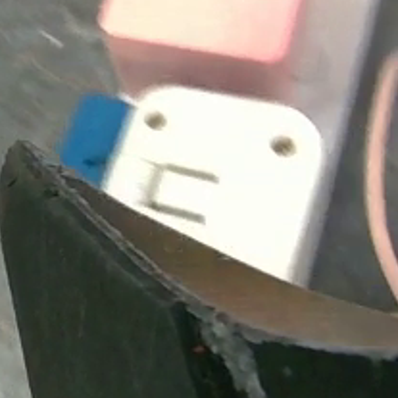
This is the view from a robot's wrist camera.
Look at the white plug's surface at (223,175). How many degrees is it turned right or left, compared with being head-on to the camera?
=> 11 deg left
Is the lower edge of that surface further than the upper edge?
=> No
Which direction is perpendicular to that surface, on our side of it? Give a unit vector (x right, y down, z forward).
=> (-0.20, -0.32, -0.92)
